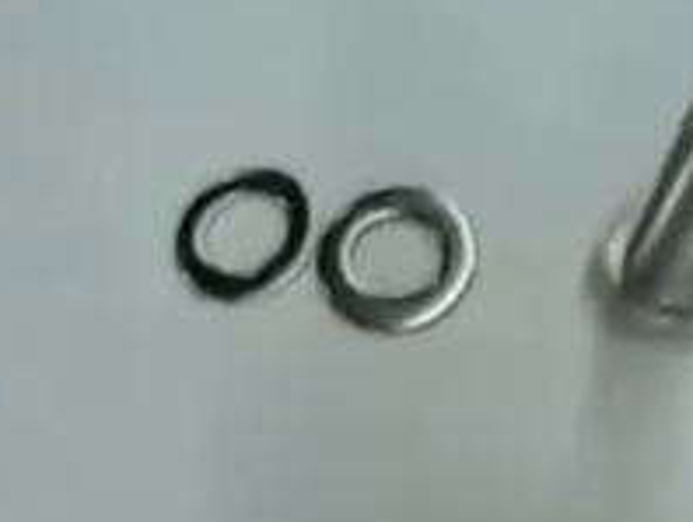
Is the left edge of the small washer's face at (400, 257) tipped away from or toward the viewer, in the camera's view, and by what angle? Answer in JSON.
{"direction": "away", "degrees": 6}
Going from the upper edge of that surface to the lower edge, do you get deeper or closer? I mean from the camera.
Closer.
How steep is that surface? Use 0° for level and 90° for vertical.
1 deg.
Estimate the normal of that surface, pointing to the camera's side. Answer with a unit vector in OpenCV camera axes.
(-0.16, -0.44, -0.88)
